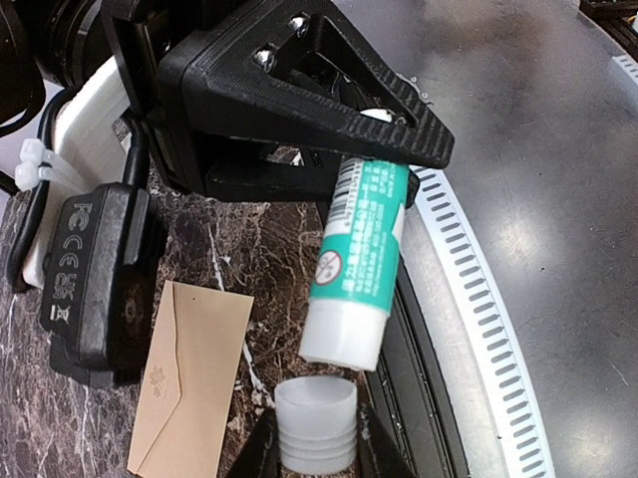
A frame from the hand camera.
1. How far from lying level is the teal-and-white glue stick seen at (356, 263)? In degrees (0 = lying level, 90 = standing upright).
1°
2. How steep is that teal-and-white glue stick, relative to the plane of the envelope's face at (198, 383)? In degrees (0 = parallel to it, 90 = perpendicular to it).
1°
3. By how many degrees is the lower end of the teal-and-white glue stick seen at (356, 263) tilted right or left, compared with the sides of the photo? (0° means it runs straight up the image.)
left by 10°
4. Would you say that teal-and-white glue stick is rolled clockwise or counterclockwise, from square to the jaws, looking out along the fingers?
clockwise
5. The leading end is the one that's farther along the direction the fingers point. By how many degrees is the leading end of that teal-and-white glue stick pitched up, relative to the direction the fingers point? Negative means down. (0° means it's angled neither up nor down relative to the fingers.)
46
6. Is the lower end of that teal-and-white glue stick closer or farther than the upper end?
closer
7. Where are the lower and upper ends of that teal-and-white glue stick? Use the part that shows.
(336, 367) and (374, 159)
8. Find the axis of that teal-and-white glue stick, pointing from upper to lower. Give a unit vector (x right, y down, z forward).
x=-0.21, y=0.92, z=-0.34
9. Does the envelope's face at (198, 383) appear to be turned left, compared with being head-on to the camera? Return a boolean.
true
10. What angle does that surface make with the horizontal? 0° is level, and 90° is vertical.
1°
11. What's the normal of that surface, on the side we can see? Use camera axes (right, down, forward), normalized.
x=-0.24, y=-0.37, z=-0.89
